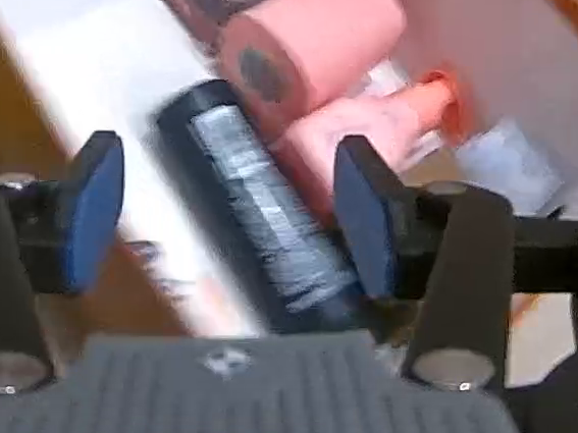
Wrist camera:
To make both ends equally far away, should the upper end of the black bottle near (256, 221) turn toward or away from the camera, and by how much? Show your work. Ends: upper (174, 96); lower (341, 344)
Axis, lower to upper (right, down, forward): x=-0.56, y=-0.83, z=0.10
Result: Turn it 7° toward the camera.
